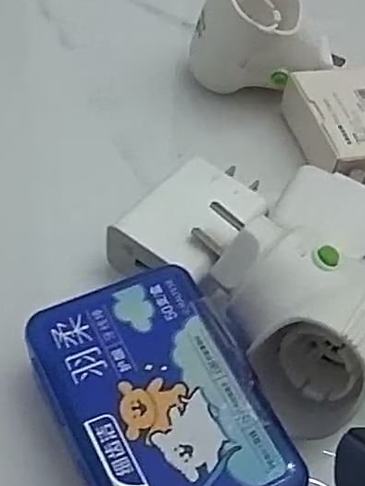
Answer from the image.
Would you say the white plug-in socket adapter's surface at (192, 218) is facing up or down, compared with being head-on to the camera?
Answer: Up.
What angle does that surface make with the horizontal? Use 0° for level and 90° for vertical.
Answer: 9 deg.
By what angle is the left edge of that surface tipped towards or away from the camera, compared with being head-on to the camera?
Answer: 2 deg away.
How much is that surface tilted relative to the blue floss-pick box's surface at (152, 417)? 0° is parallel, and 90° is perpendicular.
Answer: 10 deg.
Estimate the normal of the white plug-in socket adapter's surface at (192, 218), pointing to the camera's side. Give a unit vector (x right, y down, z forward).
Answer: x=-0.03, y=-0.68, z=-0.73
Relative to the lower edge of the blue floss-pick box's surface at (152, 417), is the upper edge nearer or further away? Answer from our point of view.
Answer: Further away.
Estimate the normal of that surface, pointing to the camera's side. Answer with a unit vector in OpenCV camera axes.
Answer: x=0.09, y=-0.58, z=-0.81
